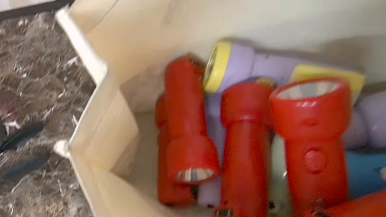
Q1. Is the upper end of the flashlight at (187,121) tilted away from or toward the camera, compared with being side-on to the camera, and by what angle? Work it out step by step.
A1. Ends: upper (179,59); lower (195,184)
Axis, lower to upper (right, down, forward): [-0.13, -0.82, 0.55]
Result: Away by 33°.

